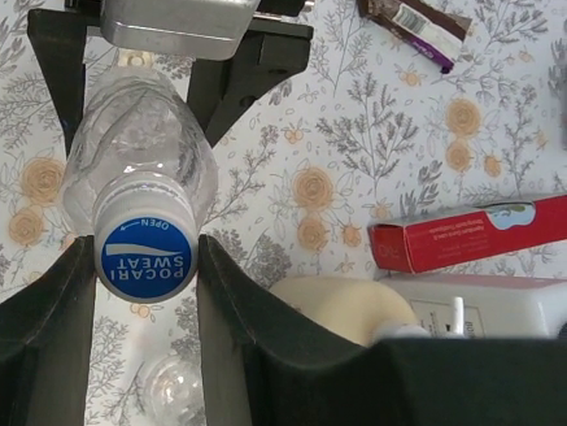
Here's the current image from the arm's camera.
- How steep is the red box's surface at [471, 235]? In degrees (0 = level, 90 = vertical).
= 1°
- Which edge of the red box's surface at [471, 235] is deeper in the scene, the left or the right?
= the right edge
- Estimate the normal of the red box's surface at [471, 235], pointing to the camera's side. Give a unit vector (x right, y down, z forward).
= [0.40, -0.10, -0.91]
